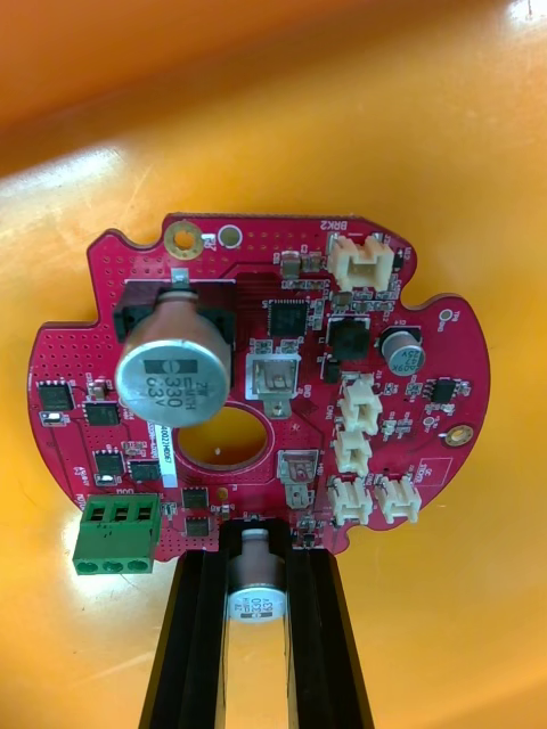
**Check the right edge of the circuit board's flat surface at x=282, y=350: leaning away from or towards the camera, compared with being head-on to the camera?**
away

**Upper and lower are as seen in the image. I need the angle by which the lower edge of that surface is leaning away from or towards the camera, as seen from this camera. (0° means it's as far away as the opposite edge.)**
28° away

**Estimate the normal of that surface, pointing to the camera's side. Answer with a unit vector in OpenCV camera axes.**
x=0.11, y=0.50, z=-0.86

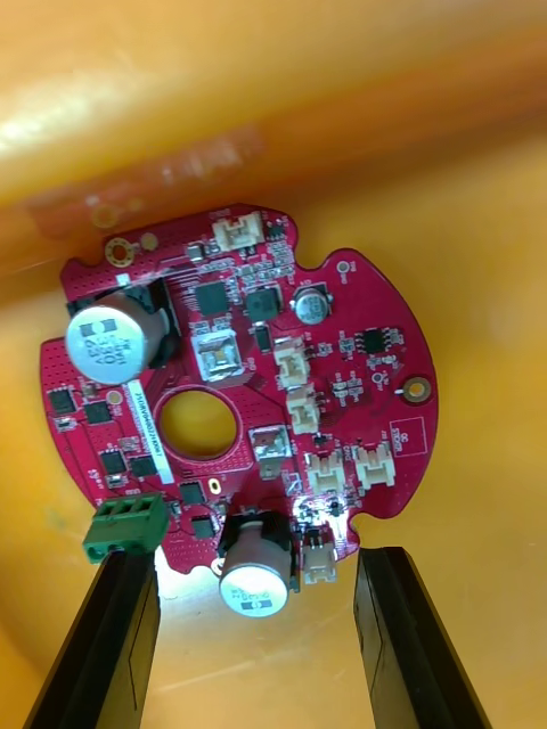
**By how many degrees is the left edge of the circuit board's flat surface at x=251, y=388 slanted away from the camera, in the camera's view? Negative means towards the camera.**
7

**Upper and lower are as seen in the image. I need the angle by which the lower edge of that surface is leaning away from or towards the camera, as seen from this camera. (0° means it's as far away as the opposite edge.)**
24° away

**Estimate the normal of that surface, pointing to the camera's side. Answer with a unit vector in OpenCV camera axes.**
x=-0.07, y=0.36, z=-0.93

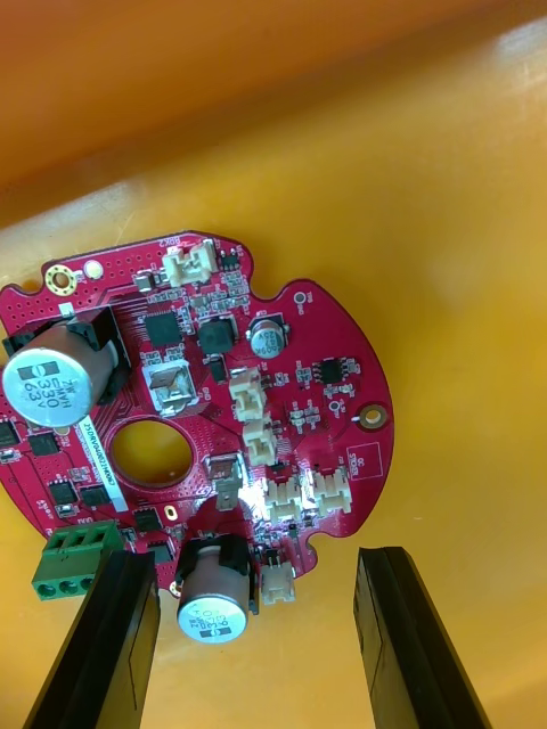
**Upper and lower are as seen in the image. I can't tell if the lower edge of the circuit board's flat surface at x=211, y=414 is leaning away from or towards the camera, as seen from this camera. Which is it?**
away

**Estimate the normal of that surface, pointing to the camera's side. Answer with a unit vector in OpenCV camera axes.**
x=0.12, y=0.34, z=-0.93

